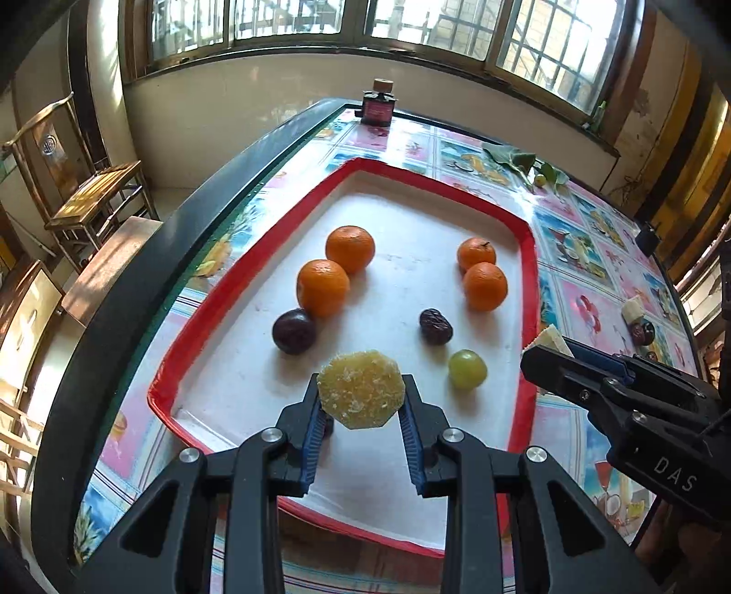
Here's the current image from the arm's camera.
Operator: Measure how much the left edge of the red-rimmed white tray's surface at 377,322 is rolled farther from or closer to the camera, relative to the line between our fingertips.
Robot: 6° closer
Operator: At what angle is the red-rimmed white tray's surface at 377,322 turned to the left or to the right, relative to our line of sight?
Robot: 11° right
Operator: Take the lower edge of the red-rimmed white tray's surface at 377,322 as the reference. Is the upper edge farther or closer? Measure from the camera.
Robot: Farther
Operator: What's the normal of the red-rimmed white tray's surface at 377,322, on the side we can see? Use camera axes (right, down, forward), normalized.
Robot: (0.13, -0.59, -0.80)
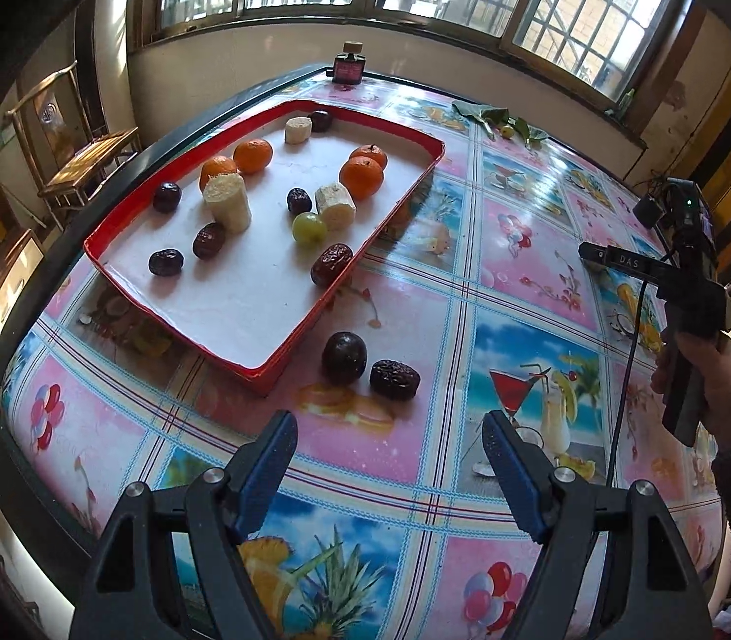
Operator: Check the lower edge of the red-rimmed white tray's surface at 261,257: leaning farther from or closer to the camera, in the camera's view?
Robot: Closer
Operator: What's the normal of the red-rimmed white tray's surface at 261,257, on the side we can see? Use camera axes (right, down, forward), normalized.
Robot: (0.13, -0.50, -0.86)
